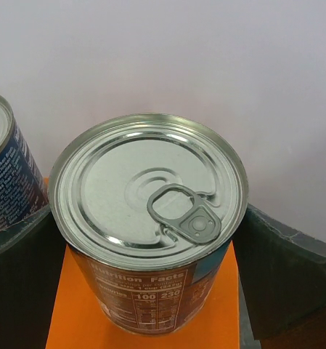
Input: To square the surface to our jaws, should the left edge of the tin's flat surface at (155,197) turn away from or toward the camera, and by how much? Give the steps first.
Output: Normal (right, down, forward): (0.03, -0.60, -0.80)
Line between the fingertips: (1.00, 0.00, 0.04)
Result: 0 degrees
